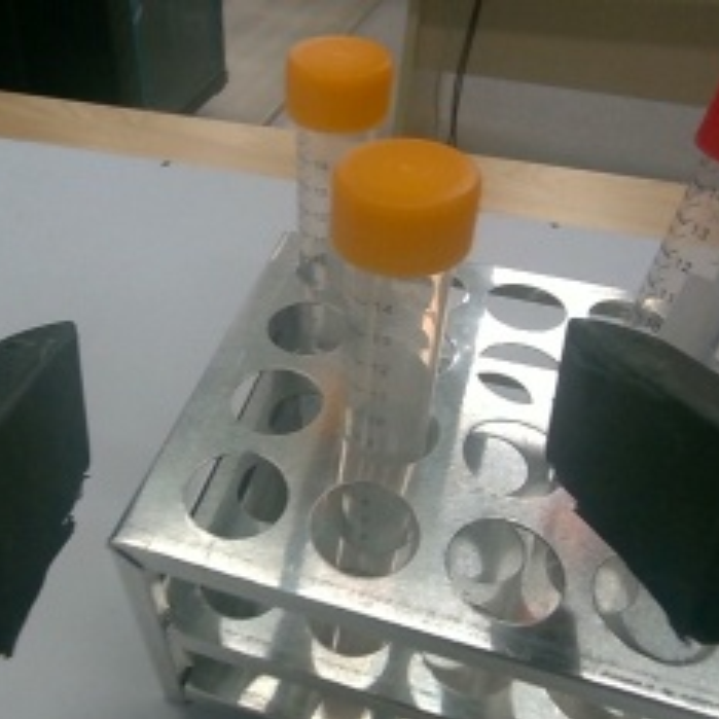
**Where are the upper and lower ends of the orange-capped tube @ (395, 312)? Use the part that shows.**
(409, 140) and (381, 476)

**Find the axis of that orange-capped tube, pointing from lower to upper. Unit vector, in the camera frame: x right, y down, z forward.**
(0.02, -0.69, -0.72)

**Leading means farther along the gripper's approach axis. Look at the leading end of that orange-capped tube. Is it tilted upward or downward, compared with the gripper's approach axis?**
down

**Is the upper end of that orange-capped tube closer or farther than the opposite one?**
closer

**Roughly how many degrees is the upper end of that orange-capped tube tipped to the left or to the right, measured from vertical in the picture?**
right by 5 deg

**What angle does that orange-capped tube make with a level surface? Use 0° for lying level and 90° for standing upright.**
86 deg

